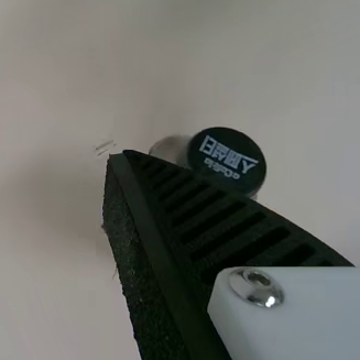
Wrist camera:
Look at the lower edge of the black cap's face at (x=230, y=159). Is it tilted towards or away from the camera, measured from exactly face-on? Towards
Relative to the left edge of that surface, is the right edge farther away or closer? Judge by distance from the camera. Farther away
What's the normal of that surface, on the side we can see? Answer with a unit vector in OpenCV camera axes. x=0.26, y=-0.33, z=-0.91
